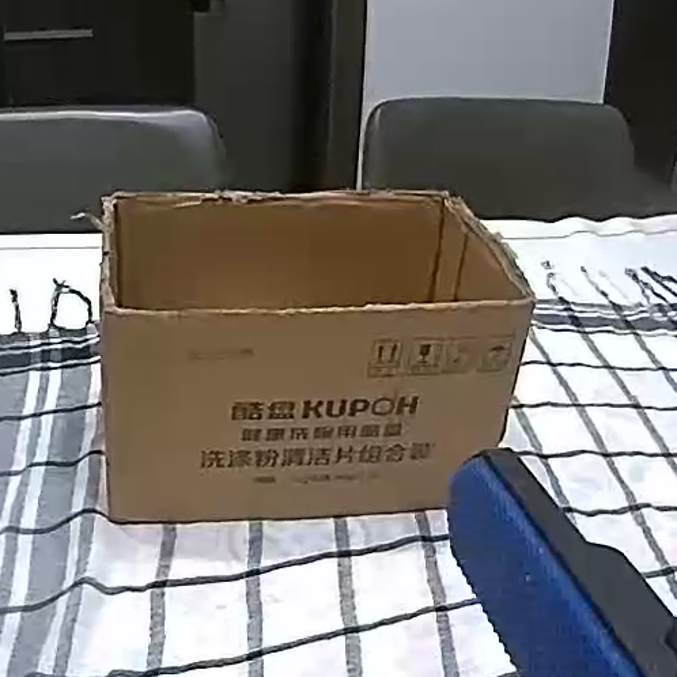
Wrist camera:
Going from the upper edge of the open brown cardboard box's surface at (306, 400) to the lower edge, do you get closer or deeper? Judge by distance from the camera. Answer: Deeper.
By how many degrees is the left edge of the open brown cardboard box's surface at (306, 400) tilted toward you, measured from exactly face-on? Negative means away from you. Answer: 11
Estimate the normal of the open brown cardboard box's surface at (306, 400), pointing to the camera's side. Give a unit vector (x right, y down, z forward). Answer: x=0.19, y=0.56, z=-0.81
